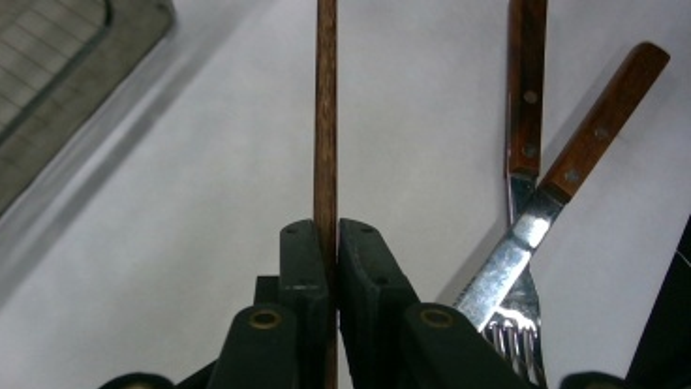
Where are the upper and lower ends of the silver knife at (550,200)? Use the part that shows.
(658,46) and (465,321)

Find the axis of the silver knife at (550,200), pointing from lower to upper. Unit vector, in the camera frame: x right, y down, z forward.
[0.60, -0.74, 0.30]

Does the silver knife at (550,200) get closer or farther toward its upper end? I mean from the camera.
Farther

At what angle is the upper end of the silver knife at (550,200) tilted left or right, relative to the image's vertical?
35 degrees right

